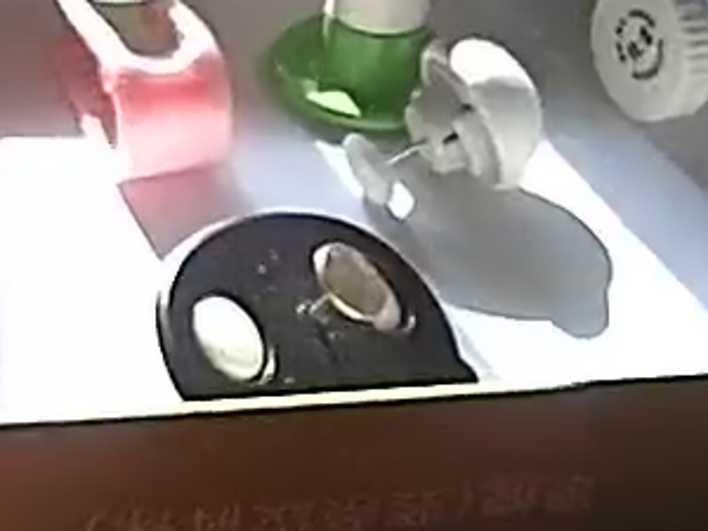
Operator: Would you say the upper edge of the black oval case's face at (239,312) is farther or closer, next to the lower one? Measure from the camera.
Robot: Farther
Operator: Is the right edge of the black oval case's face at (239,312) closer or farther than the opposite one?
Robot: Farther
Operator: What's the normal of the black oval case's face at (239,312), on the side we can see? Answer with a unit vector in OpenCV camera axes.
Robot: [0.55, -0.52, -0.66]
